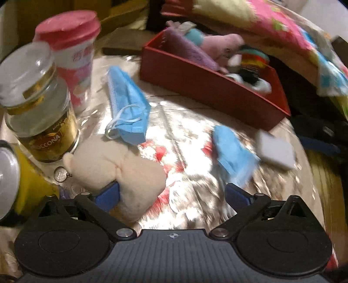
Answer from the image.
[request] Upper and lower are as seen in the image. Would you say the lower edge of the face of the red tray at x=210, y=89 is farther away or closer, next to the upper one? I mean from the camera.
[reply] farther away
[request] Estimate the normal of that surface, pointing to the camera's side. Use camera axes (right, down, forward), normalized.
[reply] (-0.26, 0.79, -0.56)
